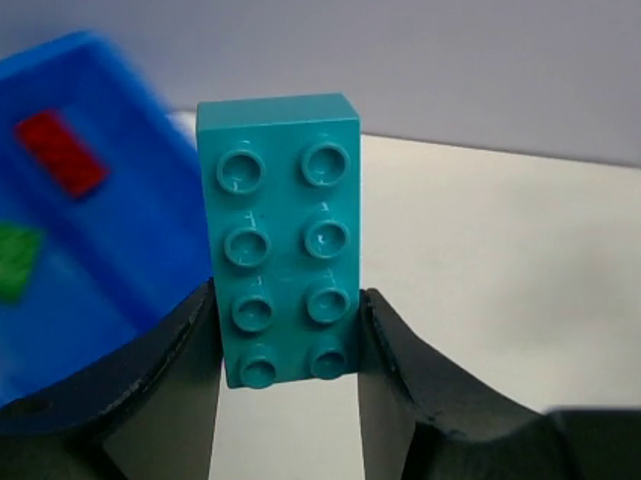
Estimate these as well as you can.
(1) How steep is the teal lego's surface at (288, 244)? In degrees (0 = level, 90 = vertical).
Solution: 53 deg
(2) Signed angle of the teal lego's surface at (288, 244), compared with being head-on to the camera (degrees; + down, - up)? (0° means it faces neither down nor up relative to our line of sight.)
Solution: 27
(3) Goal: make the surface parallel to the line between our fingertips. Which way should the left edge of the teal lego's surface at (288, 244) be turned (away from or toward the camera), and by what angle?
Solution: turn it away from the camera by 9 deg
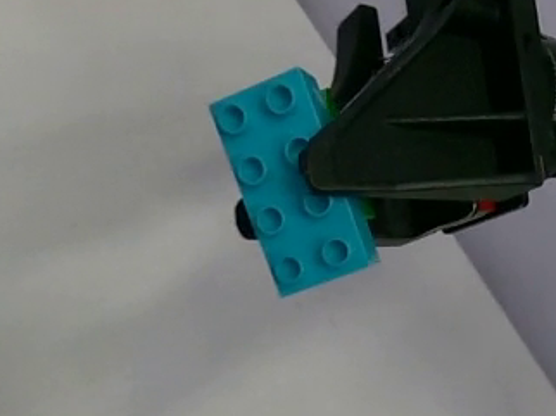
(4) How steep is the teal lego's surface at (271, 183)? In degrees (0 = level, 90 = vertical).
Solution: 66 deg
